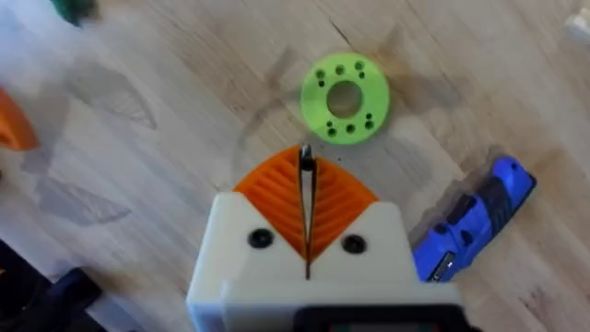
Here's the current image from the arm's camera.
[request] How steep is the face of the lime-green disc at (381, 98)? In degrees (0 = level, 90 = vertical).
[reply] 1°
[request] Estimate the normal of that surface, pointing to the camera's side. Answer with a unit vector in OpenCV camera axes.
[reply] [-0.04, 0.22, -0.97]
